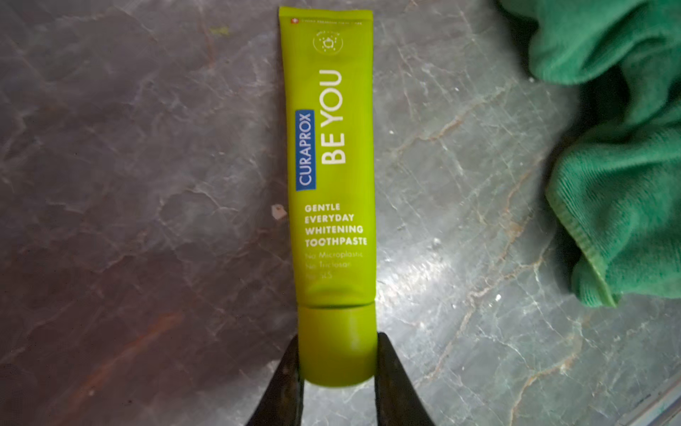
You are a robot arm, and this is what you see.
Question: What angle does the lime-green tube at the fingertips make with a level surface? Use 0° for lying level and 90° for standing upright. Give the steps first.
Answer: Ends: upper <326, 6>; lower <342, 386>
Axis, lower to upper (right, down, forward): x=-0.05, y=-0.97, z=0.22
Up: x=0.21, y=0.02, z=-0.98
Result: 14°

